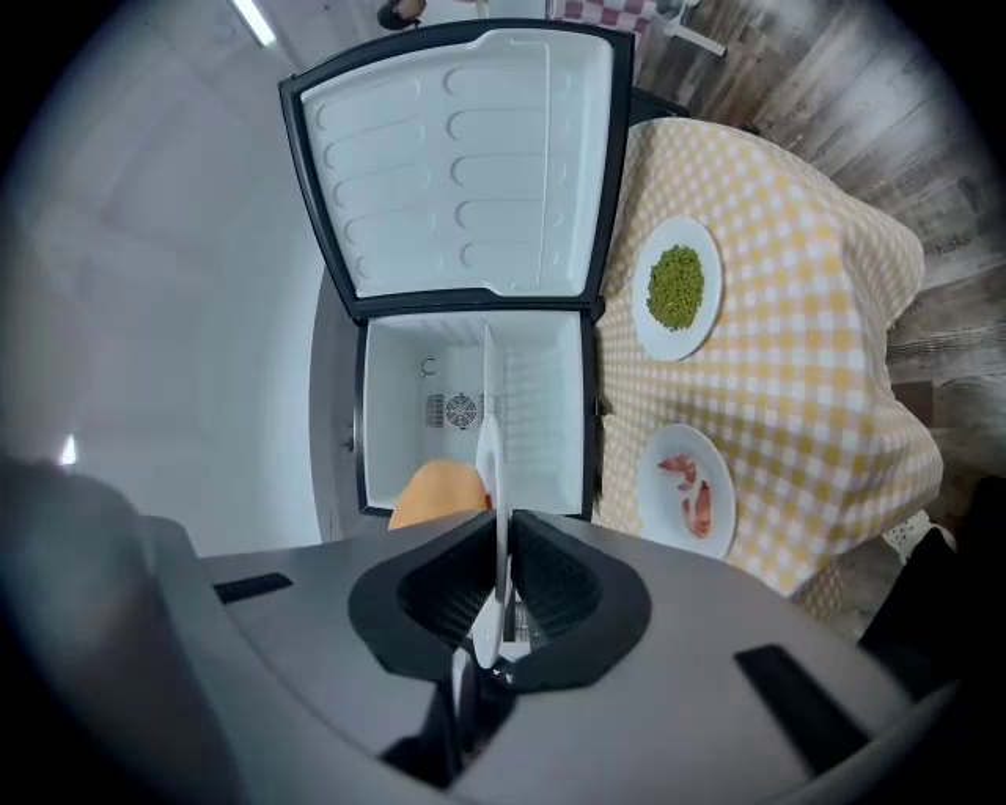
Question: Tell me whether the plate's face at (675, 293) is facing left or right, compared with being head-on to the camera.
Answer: Left.

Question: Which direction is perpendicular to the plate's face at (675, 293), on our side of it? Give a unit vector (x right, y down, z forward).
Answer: (-1.00, 0.03, -0.03)

